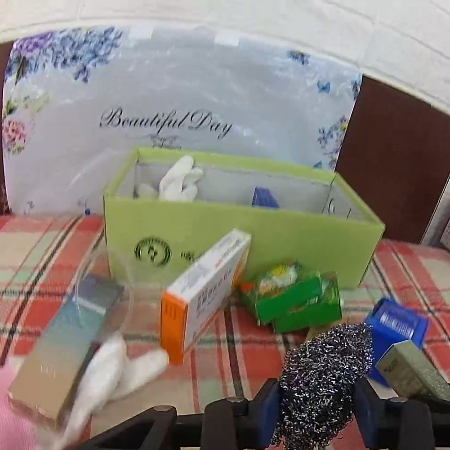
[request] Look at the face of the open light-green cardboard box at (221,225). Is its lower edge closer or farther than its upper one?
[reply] Farther.
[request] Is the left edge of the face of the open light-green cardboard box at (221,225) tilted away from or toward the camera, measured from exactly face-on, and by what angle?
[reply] Toward the camera by 3°.
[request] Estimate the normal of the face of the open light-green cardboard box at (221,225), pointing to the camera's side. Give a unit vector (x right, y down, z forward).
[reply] [0.06, 0.49, -0.87]
